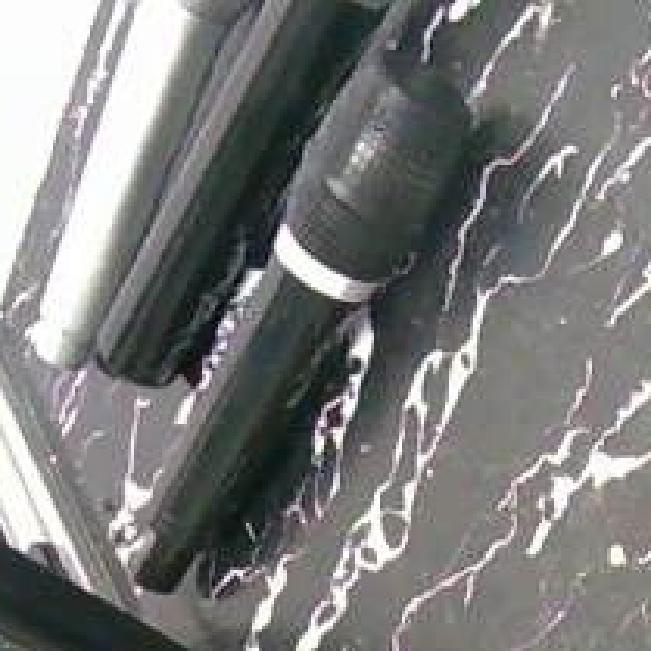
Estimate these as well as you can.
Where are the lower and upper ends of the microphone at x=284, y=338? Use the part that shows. x=147, y=588 and x=433, y=66
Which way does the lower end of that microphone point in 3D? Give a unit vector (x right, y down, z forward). [-0.45, 0.74, 0.50]
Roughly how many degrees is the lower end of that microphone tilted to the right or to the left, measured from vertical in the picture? 29° left
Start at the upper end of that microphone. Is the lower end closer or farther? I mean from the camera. farther
